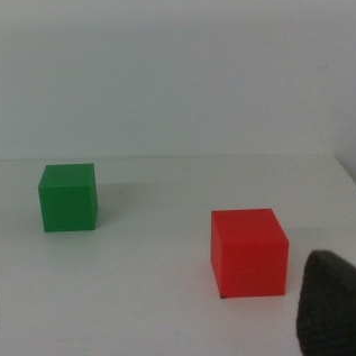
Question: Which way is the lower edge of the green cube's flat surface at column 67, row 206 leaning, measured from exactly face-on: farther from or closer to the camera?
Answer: Farther from the camera

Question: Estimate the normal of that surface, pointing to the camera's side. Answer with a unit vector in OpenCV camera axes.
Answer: (0.11, 0.44, -0.89)

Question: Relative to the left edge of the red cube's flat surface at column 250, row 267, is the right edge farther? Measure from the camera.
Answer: Yep

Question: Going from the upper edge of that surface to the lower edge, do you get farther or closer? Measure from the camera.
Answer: Farther

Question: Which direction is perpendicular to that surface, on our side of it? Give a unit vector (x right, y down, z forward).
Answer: (0.11, 0.49, -0.86)

